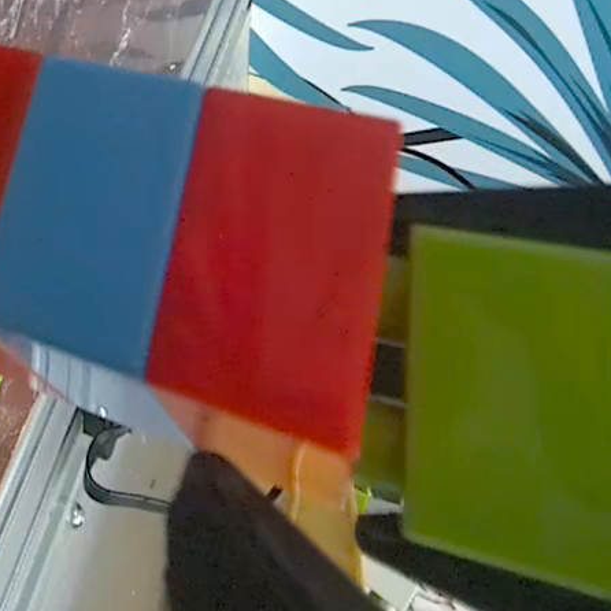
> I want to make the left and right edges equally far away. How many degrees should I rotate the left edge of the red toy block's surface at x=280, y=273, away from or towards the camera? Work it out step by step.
Normal (right, down, forward): [0.12, -0.13, -0.99]
Result: turn it away from the camera by 6°
